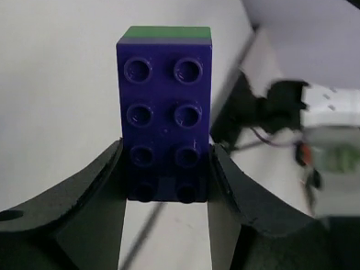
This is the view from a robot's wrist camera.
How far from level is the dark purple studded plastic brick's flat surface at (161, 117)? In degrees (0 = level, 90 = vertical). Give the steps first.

Normal (right, down, forward): (-0.03, 0.44, -0.90)
Up: (0.81, -0.04, -0.58)
Result: 61°

